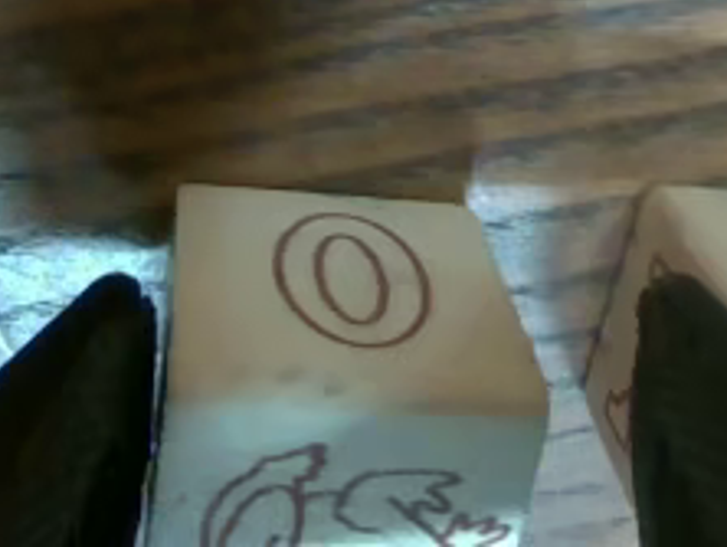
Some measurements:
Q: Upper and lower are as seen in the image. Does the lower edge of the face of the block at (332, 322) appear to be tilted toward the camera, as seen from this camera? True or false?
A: true
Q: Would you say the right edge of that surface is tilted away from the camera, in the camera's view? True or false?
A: true
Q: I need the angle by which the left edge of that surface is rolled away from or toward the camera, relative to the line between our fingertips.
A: 8° toward the camera
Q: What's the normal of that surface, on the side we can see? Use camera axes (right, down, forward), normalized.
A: (0.14, -0.83, -0.54)
